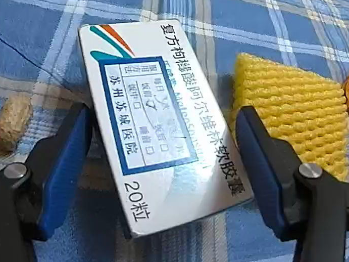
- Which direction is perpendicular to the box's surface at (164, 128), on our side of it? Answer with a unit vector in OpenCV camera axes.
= [0.26, -0.38, -0.89]
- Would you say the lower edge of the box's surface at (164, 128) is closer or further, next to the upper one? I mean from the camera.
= closer
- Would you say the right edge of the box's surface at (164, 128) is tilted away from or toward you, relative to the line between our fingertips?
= away
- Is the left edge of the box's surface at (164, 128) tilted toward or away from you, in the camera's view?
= toward
